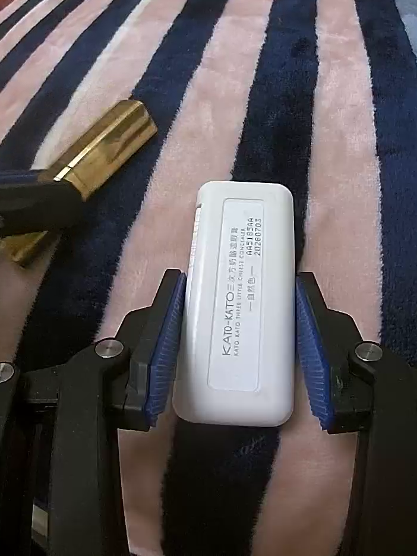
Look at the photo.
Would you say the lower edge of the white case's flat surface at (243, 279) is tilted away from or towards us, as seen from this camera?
Towards us
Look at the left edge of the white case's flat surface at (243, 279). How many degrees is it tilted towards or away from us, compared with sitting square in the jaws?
4 deg away from us
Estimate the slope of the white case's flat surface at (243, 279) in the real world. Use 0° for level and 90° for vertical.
1 deg
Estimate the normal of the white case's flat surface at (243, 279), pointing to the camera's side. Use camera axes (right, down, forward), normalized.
(-0.12, -0.37, -0.92)
